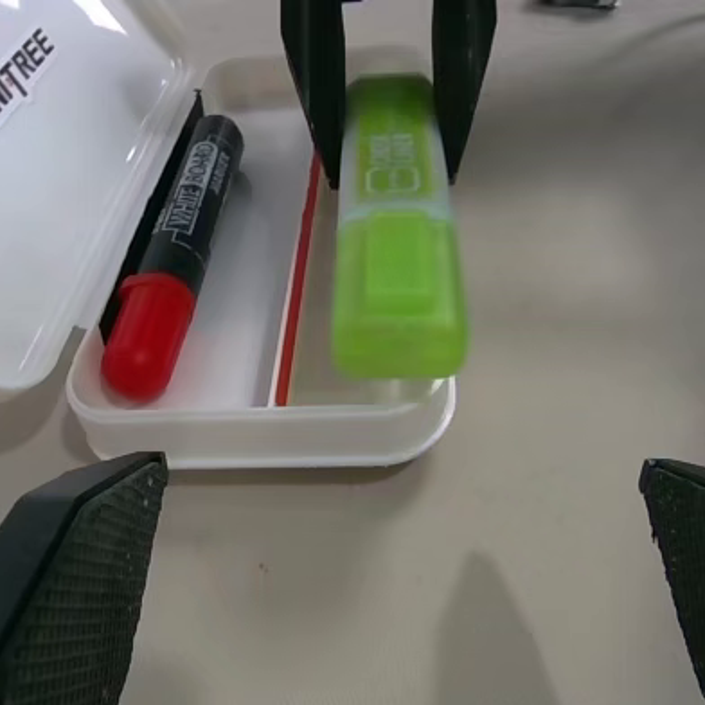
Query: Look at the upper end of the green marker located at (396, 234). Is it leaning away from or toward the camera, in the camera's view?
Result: Away
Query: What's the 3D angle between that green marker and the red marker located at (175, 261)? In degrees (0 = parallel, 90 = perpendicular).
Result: 3°
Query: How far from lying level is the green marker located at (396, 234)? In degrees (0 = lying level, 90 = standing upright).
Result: 0°
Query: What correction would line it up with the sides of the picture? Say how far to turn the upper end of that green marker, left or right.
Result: Turn it right by 2°
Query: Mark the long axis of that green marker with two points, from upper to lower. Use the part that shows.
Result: (391, 76) and (400, 378)
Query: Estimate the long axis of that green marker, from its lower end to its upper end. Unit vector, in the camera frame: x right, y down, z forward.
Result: x=0.02, y=-0.70, z=0.72
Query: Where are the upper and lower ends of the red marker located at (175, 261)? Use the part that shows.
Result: (228, 118) and (125, 397)
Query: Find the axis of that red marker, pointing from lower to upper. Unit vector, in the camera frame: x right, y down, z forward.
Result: x=0.07, y=-0.71, z=0.71
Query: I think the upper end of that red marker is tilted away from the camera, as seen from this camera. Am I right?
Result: Yes
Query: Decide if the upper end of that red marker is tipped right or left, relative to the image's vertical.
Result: Right
